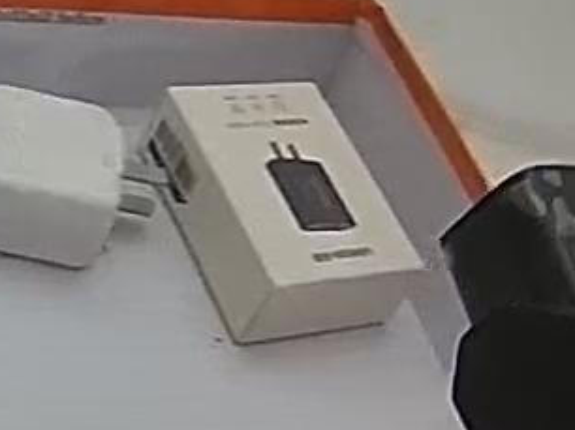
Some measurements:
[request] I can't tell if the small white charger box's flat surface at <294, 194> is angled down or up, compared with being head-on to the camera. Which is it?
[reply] up
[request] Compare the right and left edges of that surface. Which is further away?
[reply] right
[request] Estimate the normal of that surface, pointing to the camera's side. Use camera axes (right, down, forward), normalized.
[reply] [0.42, -0.64, -0.64]
